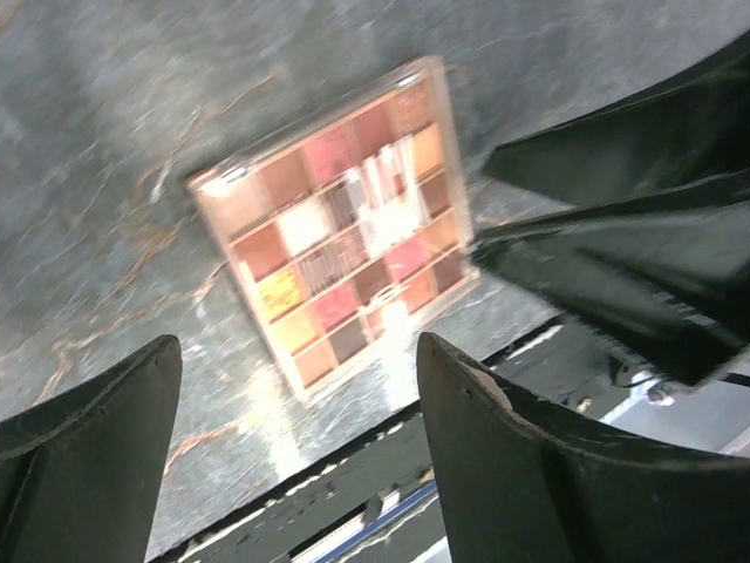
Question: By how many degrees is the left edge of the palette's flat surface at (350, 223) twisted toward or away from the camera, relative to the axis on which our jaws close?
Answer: 28° toward the camera.

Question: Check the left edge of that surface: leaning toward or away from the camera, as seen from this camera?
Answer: Toward the camera.

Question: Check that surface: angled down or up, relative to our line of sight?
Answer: Down.

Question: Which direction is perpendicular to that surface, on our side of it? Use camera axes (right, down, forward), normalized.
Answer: x=0.59, y=0.35, z=-0.73

